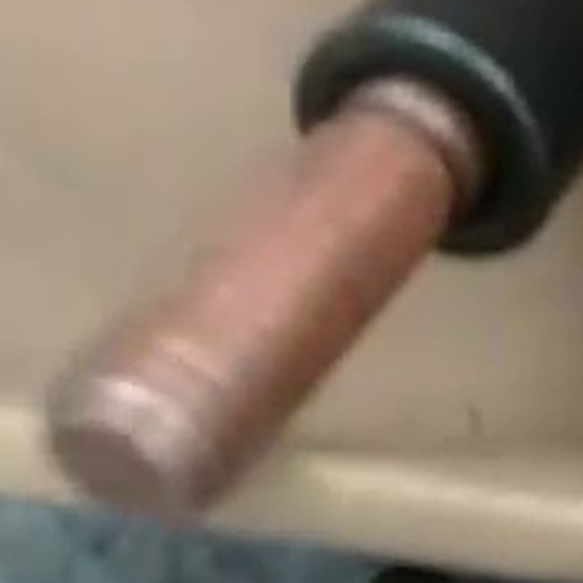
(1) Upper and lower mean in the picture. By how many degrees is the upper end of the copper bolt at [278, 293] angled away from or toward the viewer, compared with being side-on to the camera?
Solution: Away from the viewer by 34 degrees
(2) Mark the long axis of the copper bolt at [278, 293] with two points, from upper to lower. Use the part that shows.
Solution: [441, 99] and [103, 502]
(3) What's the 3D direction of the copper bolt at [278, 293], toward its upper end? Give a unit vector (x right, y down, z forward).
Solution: [0.51, -0.66, 0.55]
